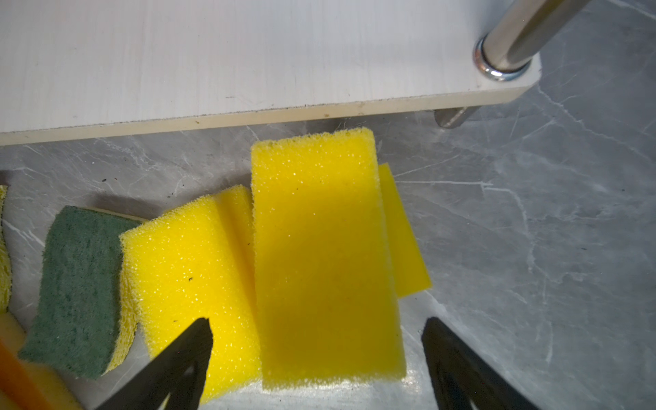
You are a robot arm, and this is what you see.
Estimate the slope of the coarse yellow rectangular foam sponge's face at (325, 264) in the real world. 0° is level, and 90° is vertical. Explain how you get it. Normal (right, down, forward): x=-0.01, y=-0.11, z=-0.99
Up: x=-0.05, y=-0.12, z=-0.99
Result: 2 degrees
